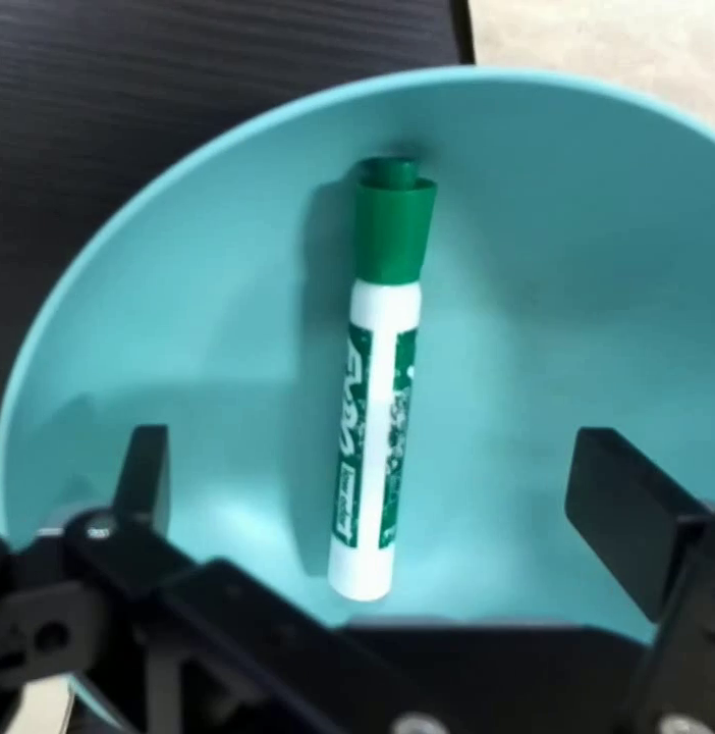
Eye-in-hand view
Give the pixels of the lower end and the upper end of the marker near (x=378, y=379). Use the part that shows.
(x=358, y=600) and (x=399, y=158)
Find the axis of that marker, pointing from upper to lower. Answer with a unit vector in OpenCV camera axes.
(-0.07, 0.91, 0.41)
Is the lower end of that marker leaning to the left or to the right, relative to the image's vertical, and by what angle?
left by 5°
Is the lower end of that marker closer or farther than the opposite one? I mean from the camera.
farther
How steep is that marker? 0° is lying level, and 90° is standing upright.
1°
